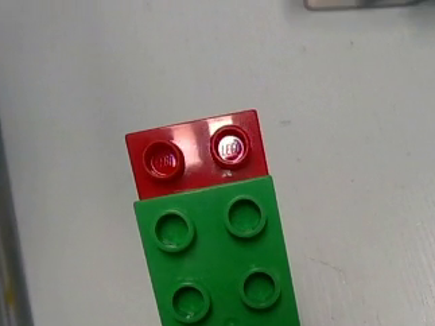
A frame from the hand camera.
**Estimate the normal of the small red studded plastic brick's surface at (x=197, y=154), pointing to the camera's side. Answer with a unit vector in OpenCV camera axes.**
[-0.05, -0.27, -0.96]

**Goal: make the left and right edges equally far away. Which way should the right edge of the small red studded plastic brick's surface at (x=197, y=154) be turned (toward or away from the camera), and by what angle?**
turn it away from the camera by 5 deg

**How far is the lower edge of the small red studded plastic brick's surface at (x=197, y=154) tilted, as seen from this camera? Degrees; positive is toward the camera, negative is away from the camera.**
17

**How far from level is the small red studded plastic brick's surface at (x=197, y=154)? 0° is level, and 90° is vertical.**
21 deg

